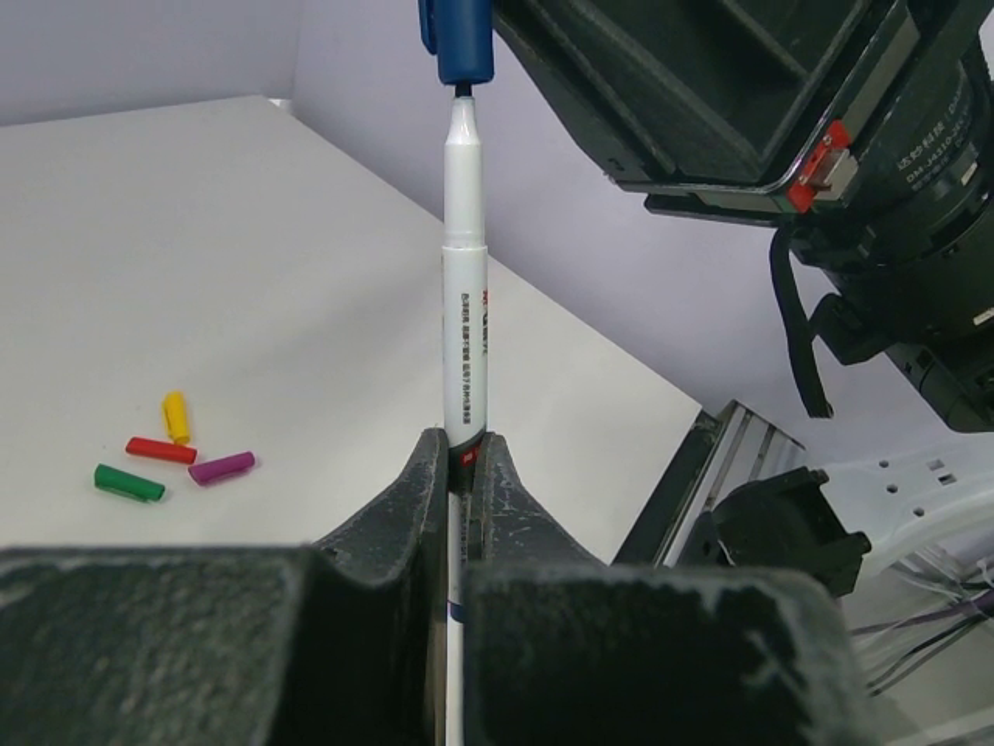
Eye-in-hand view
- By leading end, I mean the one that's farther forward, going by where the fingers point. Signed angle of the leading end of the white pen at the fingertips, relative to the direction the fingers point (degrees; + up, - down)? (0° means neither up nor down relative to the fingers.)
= 60
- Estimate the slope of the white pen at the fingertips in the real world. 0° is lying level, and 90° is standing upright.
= 60 degrees
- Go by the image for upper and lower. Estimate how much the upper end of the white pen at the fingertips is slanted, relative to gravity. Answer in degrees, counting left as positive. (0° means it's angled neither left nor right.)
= 23
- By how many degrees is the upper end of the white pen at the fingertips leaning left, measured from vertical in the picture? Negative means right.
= 0
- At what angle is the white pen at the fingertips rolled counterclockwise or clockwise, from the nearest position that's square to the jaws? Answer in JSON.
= {"direction": "clockwise", "degrees": 1}
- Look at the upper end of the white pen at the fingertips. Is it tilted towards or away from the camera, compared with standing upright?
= away
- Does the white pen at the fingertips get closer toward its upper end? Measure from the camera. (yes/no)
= yes
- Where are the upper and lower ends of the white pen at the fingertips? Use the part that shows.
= (464, 86) and (465, 491)
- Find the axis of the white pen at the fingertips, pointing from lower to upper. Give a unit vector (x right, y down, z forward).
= (0.01, -0.94, -0.34)
